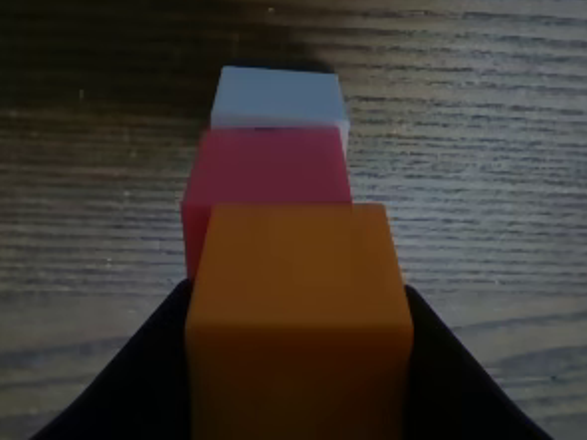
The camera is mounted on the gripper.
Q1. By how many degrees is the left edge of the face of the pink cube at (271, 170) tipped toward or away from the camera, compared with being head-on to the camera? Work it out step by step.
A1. Normal (right, down, forward): x=0.01, y=-0.81, z=-0.58
Result: away by 1°

